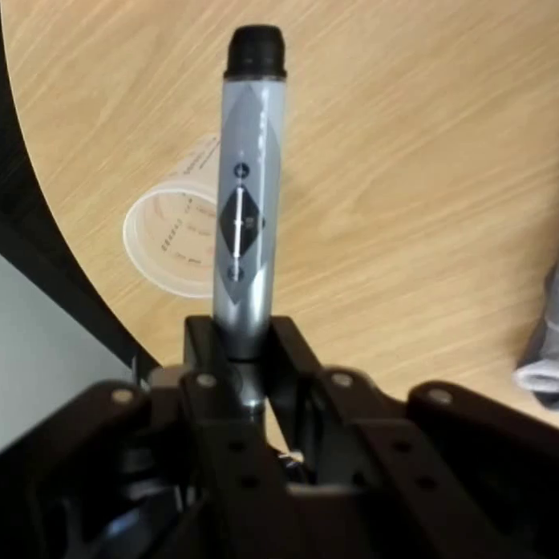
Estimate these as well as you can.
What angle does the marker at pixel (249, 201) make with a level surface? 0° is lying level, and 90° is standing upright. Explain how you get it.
Ends: upper (263, 25); lower (237, 361)
Axis, lower to upper (right, down, forward): [0.08, -0.98, -0.19]
Up: [-0.18, 0.61, -0.77]
Result: 28°
